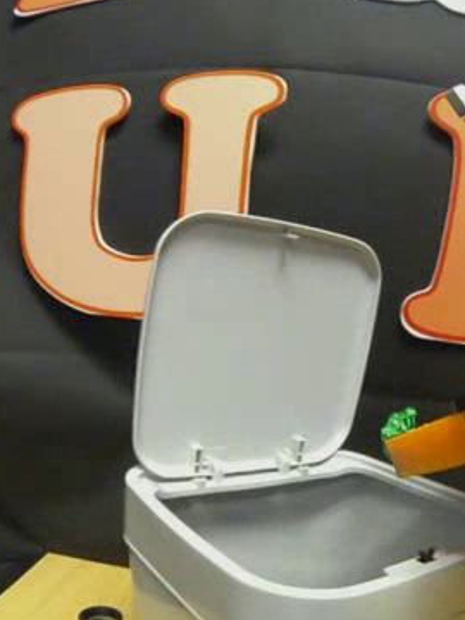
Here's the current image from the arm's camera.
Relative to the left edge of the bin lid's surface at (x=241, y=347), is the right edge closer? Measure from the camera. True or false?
False.
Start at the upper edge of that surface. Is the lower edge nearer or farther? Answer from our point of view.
Farther.
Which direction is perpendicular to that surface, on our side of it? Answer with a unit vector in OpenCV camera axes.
x=0.52, y=0.12, z=-0.85
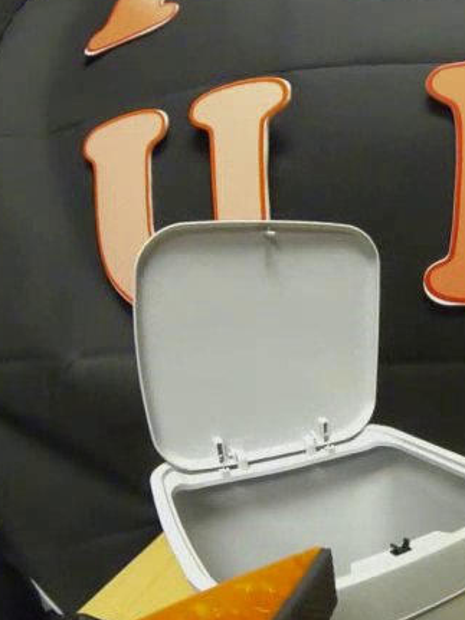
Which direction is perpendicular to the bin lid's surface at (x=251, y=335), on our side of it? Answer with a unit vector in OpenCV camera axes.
x=0.28, y=0.11, z=-0.95
